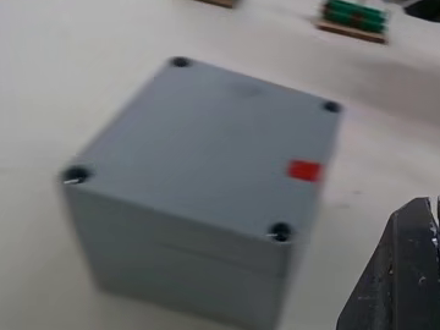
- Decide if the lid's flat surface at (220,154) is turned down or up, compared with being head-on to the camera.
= up
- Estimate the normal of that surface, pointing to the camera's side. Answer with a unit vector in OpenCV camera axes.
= x=0.03, y=-0.72, z=-0.70
